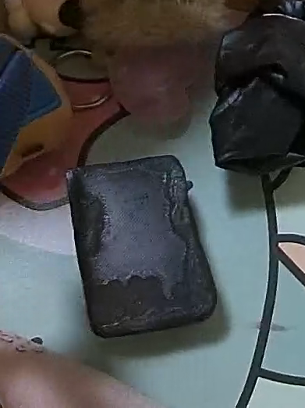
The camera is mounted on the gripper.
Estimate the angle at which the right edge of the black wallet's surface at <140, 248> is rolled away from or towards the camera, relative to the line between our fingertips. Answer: Away by 5°.
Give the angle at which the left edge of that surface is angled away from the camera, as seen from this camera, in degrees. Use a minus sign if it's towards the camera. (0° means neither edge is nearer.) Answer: -1
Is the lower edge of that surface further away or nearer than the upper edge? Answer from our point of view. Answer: Nearer.
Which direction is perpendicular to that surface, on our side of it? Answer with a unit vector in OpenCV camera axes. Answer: (0.04, -0.34, -0.94)
